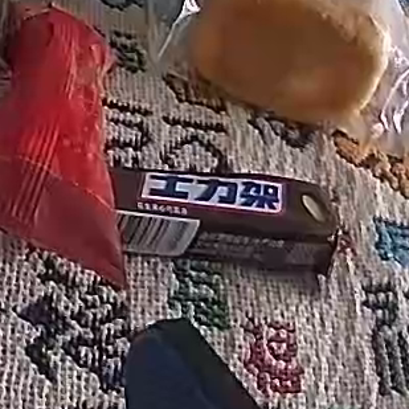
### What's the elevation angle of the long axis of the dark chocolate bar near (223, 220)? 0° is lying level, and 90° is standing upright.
3°

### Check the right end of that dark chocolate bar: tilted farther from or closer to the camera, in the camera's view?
farther from the camera

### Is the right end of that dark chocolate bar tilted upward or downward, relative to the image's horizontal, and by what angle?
downward by 7°

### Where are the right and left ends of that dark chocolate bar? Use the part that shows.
(339, 233) and (105, 206)

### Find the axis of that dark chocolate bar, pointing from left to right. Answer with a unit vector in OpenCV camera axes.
x=0.90, y=0.12, z=0.42

